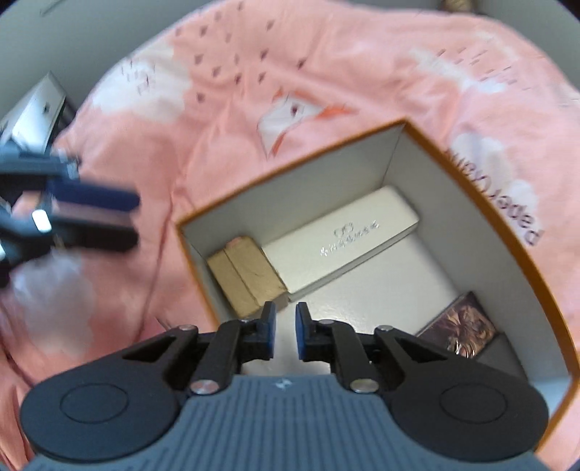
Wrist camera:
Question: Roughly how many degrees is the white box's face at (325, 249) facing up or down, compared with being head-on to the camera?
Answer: up by 23°

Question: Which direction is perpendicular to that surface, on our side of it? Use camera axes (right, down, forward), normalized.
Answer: x=-0.10, y=-0.44, z=-0.89

